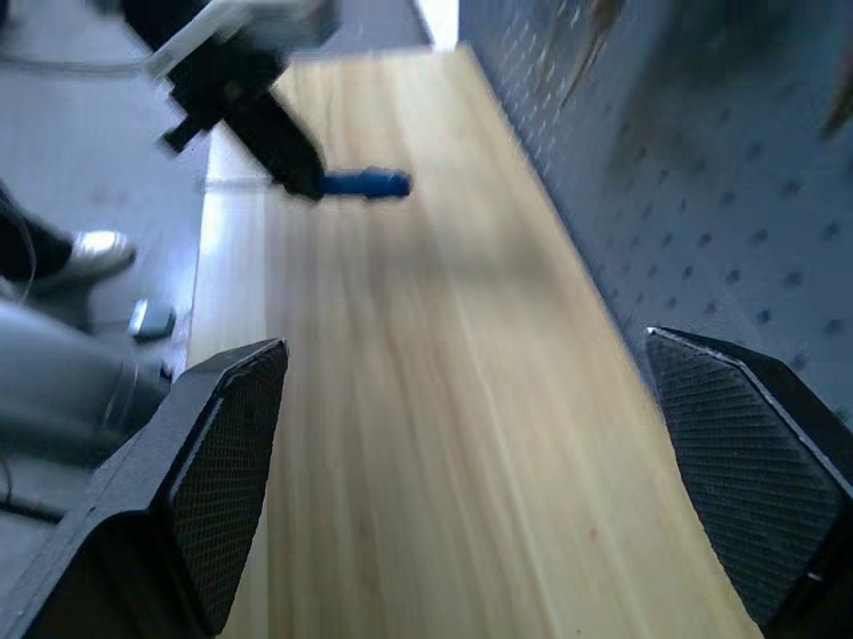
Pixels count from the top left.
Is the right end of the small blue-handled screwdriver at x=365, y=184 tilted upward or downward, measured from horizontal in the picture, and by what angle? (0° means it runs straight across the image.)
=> 1° downward.
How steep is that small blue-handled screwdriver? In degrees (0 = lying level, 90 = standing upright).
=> 0°.
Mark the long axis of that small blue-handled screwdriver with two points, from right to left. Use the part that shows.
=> x=411, y=185 and x=319, y=183
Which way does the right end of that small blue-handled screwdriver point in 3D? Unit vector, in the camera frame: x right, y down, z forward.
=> [1.00, 0.03, -0.04]
